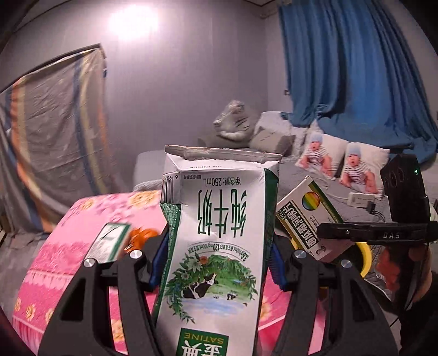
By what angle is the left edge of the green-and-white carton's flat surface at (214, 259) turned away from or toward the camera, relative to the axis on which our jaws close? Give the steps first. Normal (right, down, forward): x=-0.02, y=-0.53, z=-0.85
Line between the fingertips: x=1.00, y=0.01, z=0.01
Result: Away from the camera by 2°.
